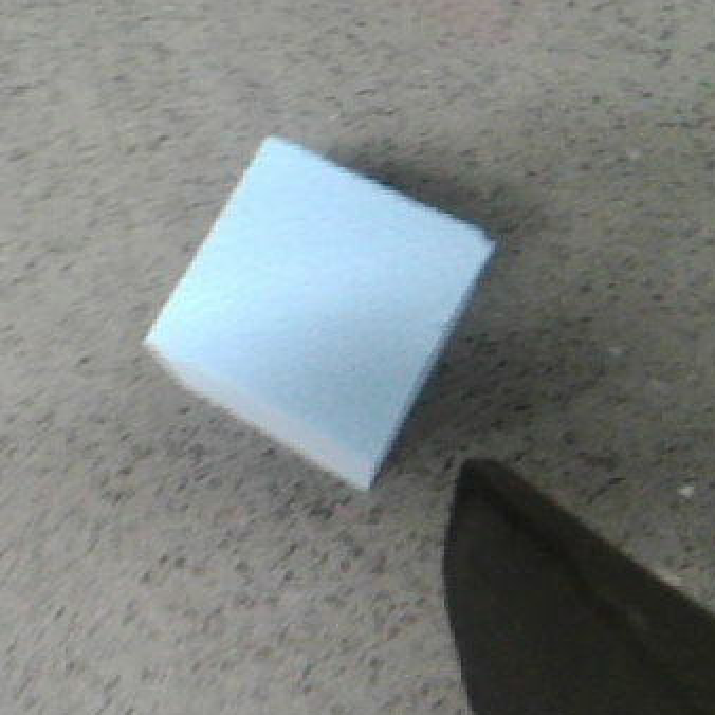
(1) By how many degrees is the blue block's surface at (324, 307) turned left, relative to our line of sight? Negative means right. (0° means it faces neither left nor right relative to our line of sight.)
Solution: 2
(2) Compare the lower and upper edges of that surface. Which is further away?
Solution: the upper edge
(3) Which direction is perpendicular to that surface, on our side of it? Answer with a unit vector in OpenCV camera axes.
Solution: [0.00, -0.22, -0.98]
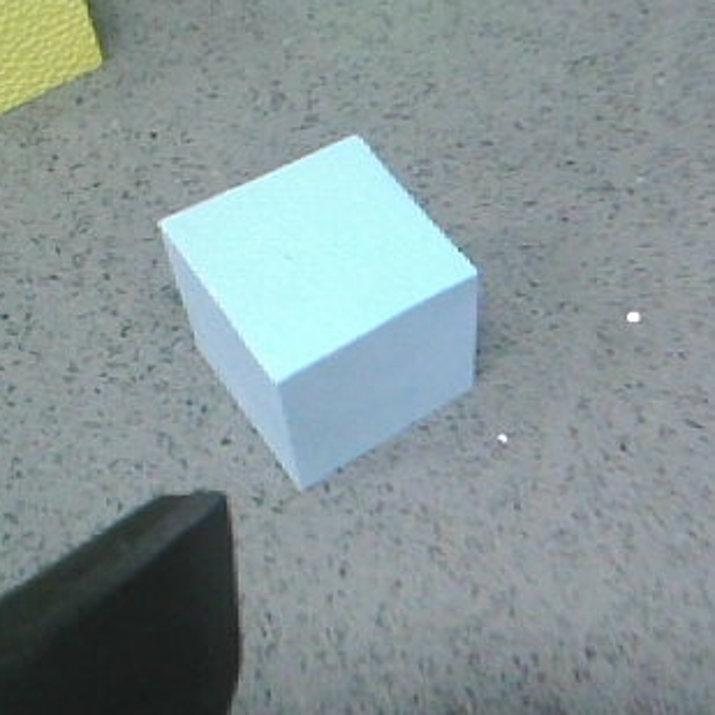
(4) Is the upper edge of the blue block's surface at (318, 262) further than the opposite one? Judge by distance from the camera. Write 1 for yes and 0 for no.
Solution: 1
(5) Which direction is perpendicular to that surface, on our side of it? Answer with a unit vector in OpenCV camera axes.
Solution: [-0.05, -0.53, -0.85]
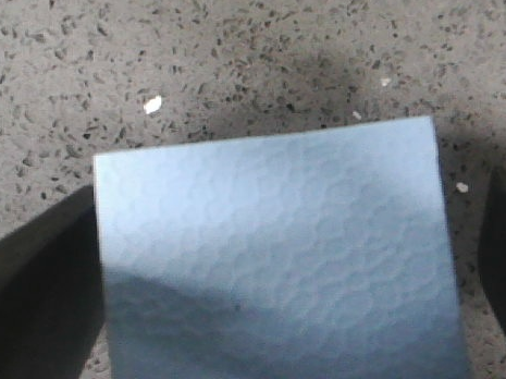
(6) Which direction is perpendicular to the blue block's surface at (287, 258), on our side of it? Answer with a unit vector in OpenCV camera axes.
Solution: [-0.02, 0.05, -1.00]
